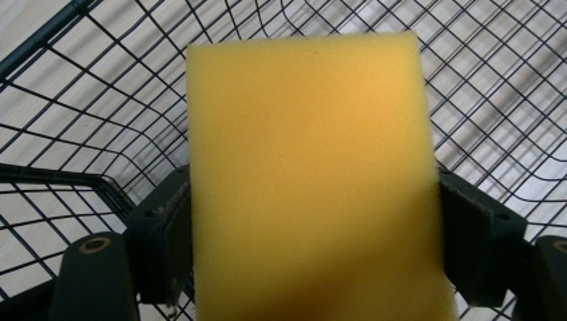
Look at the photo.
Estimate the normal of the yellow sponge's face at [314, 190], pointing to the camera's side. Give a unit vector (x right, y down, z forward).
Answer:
x=0.03, y=-0.08, z=-1.00
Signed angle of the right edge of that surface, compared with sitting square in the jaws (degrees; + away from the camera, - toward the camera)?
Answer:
2
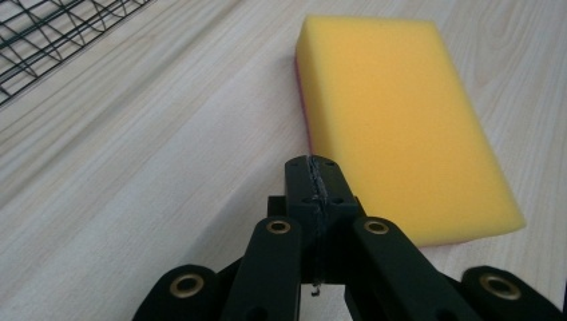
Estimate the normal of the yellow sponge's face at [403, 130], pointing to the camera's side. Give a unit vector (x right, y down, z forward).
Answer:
x=0.14, y=-0.38, z=-0.92
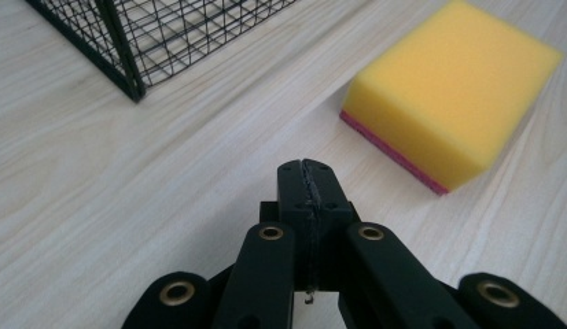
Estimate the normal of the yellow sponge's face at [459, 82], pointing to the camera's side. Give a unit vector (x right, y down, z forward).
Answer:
x=0.12, y=-0.46, z=-0.88
